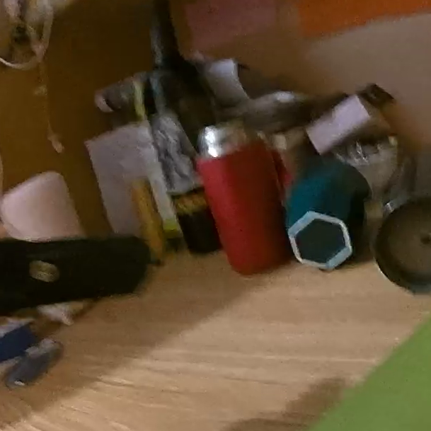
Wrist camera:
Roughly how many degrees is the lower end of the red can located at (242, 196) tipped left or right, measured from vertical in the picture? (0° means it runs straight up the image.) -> 15° right.
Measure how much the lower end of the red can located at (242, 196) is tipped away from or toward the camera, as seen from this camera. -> 8° away.
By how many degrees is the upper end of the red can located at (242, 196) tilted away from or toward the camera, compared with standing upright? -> 2° away.
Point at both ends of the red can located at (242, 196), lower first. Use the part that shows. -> (264, 271) and (224, 121)
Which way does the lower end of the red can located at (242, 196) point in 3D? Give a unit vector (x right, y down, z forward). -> (0.31, 0.94, 0.15)
